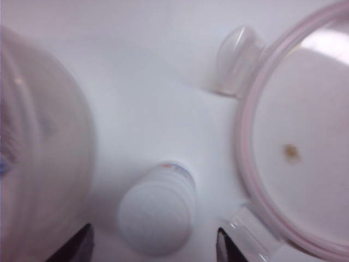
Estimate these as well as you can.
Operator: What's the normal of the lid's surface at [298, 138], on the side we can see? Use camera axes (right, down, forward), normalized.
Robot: x=-0.11, y=0.07, z=-0.99
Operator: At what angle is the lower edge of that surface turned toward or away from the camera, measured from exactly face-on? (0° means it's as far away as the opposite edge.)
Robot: 6 degrees away from the camera.
